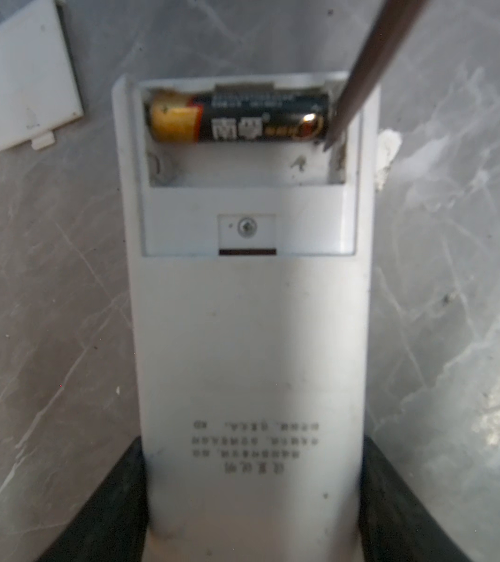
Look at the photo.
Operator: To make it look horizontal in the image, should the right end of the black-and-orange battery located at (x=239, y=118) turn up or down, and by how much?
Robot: turn it down by 1°
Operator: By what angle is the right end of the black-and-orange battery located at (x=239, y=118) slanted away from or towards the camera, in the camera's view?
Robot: towards by 6°
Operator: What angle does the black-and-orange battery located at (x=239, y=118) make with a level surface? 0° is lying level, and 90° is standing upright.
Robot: 19°
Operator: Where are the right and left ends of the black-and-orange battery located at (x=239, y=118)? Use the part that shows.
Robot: (x=329, y=117) and (x=148, y=120)
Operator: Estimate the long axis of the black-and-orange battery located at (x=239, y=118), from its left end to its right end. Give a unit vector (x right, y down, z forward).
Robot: (1.00, 0.01, -0.07)
